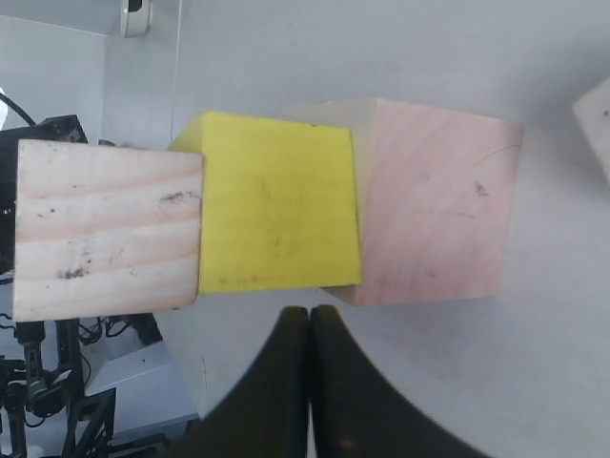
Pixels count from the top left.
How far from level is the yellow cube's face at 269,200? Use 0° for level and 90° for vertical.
89 degrees
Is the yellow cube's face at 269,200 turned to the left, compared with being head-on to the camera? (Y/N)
N
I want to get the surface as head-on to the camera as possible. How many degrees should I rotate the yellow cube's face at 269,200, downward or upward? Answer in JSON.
{"turn": "up", "degrees": 4}
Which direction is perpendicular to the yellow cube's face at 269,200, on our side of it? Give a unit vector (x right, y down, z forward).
[0.46, 0.12, -0.88]
